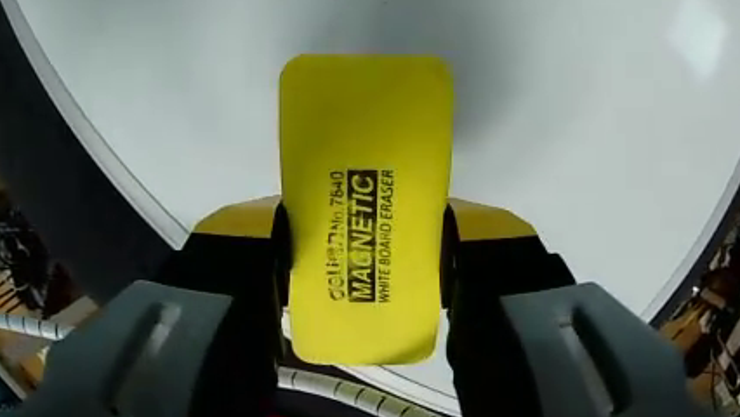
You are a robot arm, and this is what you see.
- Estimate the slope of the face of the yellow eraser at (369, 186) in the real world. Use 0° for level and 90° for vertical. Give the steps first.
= Normal (right, down, forward): [0.03, 0.28, -0.96]
Up: [-0.05, 0.36, -0.93]
Result: 7 degrees
